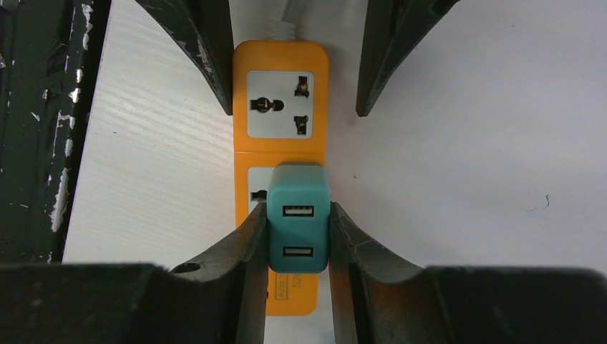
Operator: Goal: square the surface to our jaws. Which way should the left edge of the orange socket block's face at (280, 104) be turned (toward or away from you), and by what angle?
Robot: Turn it away from me by 3 degrees
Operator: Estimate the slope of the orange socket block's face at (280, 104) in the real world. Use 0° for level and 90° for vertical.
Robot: 2 degrees
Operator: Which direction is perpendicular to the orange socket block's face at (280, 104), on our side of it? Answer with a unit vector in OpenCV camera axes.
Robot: x=0.06, y=0.24, z=-0.97
